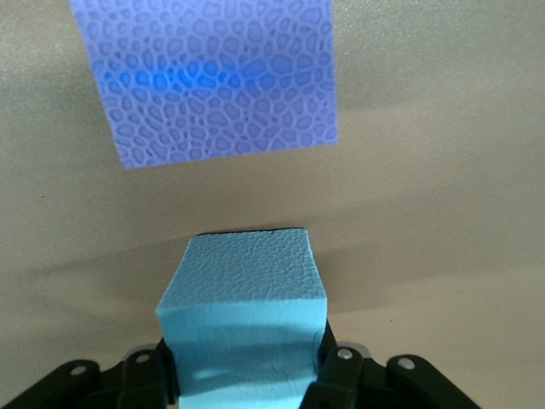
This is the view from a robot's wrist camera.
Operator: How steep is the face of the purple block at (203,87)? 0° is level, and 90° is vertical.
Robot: 3°
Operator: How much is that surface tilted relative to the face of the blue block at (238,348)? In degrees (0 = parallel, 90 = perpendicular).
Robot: 14°
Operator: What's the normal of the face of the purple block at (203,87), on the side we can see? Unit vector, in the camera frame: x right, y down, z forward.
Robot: x=0.07, y=0.43, z=-0.90
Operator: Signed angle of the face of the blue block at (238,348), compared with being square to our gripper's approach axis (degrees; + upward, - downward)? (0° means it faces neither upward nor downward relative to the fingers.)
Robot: -5
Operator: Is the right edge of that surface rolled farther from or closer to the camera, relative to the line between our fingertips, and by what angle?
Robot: 1° farther
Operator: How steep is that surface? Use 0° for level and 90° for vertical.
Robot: 13°
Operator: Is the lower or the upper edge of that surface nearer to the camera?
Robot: upper
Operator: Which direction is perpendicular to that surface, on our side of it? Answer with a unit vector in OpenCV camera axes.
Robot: x=0.01, y=0.20, z=-0.98
